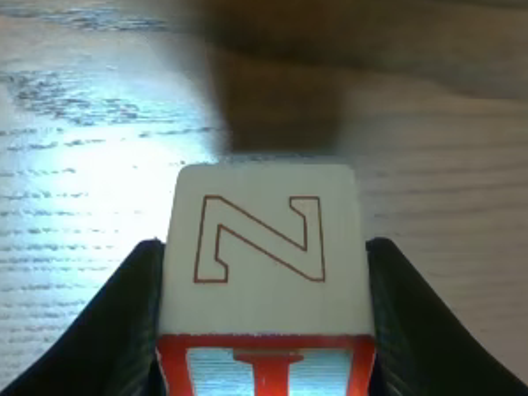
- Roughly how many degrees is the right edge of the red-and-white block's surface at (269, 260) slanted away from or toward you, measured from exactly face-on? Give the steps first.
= Normal (right, down, forward): [0.00, -0.57, -0.82]
Result: 0 degrees.
